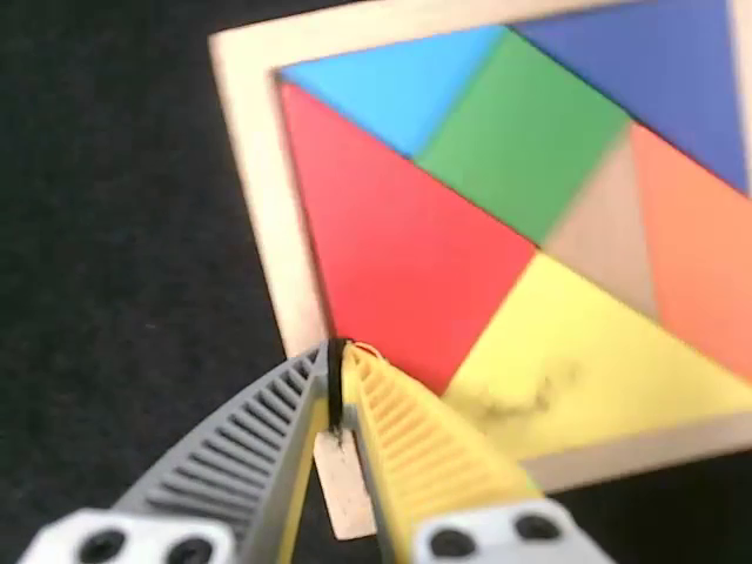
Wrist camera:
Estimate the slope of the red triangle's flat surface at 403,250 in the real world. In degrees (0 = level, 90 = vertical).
1°
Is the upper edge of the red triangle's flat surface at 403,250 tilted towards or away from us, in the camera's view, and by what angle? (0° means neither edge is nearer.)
Towards us by 5°
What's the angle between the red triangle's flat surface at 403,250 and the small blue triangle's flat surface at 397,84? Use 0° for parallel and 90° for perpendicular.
1°
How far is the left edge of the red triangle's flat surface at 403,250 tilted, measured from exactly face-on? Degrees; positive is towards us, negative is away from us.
6
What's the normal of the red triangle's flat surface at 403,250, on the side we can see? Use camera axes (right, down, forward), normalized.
x=0.05, y=0.14, z=-0.99
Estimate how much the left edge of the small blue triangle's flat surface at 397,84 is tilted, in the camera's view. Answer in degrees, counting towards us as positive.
6
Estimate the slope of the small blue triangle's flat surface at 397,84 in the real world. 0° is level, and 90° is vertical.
1°
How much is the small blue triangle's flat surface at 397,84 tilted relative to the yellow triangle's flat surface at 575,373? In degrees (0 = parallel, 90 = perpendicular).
2°
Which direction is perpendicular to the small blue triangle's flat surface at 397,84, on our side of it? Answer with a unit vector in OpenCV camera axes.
x=0.07, y=0.13, z=-0.99
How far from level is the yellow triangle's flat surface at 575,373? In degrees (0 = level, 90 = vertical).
1°
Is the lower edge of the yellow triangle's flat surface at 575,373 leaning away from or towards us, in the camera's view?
Away from us
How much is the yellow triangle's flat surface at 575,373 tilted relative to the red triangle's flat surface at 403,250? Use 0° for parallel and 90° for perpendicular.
1°
